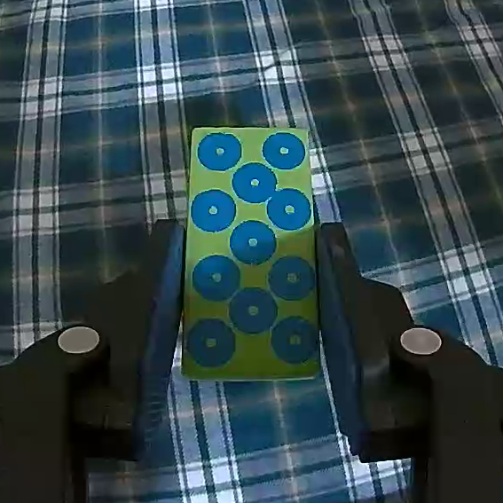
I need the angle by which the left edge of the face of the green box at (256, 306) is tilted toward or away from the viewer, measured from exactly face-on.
2 deg toward
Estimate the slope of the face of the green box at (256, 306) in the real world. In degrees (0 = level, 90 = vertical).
11 deg
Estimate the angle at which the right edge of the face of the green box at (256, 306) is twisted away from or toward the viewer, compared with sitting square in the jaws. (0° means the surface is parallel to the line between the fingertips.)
0 deg
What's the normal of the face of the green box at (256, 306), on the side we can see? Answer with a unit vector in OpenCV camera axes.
[0.02, -0.15, -0.99]
